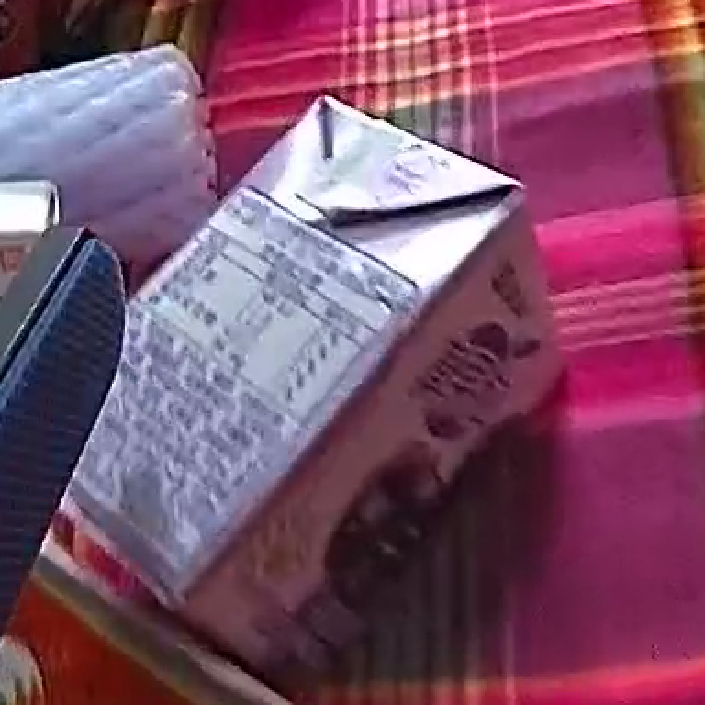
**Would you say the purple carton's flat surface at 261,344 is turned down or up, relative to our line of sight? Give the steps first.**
Normal (right, down, forward): [-0.24, -0.43, -0.87]
Result: Up

